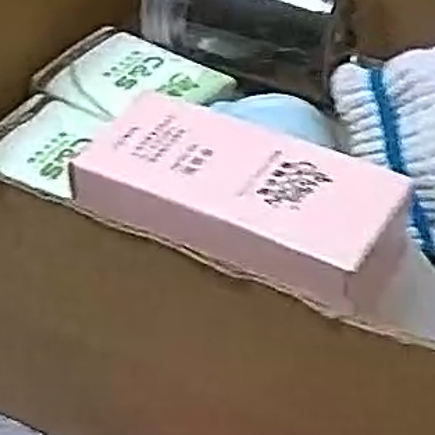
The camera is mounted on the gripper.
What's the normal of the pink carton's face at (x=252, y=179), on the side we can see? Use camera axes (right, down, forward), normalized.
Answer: [0.00, -0.73, -0.68]
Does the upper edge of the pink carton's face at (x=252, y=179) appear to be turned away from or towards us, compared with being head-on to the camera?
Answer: Away.
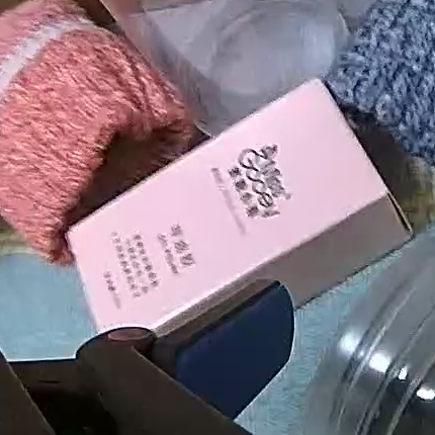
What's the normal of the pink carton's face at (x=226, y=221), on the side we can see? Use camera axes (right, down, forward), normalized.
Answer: [-0.40, -0.38, -0.84]
